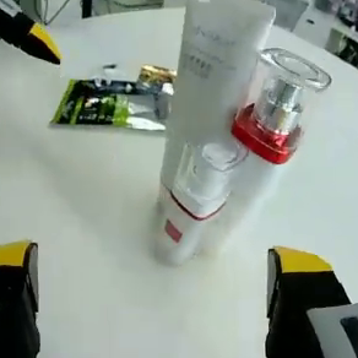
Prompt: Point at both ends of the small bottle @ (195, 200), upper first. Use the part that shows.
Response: (221, 136) and (166, 263)

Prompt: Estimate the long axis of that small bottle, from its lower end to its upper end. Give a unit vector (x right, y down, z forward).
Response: (0.23, -0.70, -0.68)

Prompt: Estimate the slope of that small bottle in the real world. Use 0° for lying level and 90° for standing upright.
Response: 84 deg

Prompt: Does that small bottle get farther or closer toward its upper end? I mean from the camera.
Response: Closer

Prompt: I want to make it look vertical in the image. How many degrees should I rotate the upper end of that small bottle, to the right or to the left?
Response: Turn it 23 deg left

